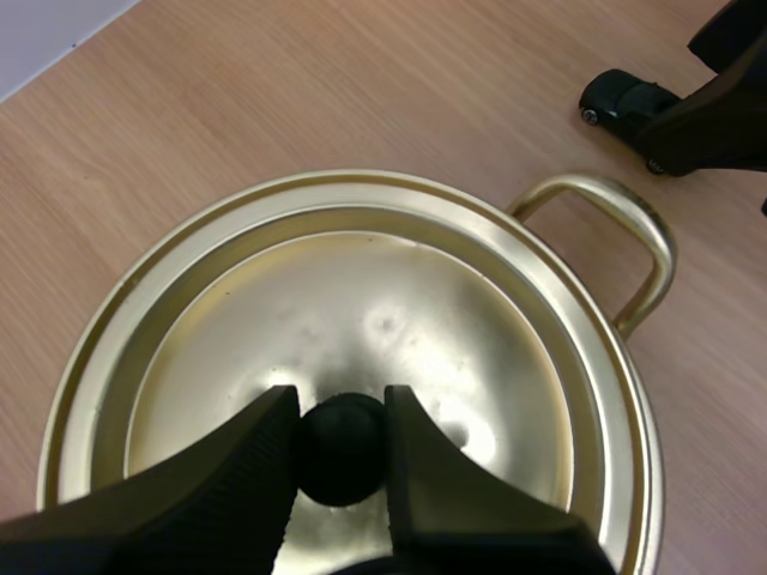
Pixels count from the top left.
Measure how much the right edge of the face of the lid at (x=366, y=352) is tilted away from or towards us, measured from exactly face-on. 4° towards us
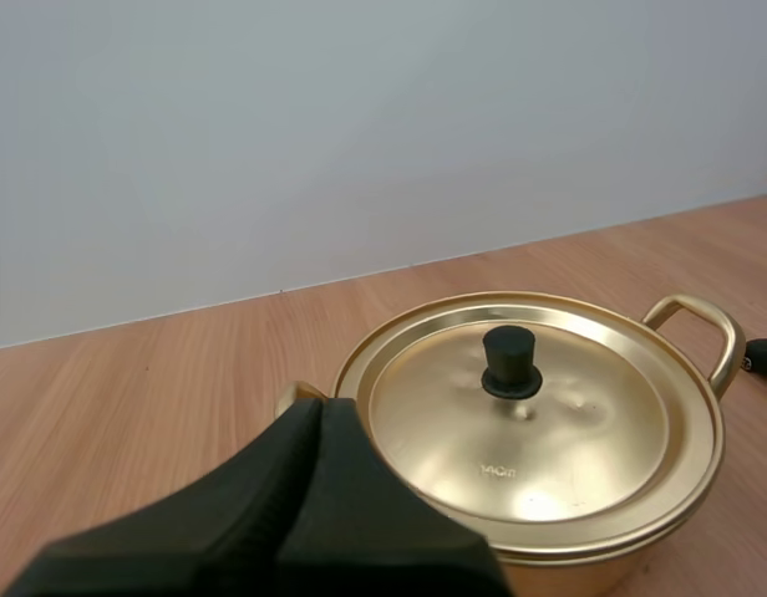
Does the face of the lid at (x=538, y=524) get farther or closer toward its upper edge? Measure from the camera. farther
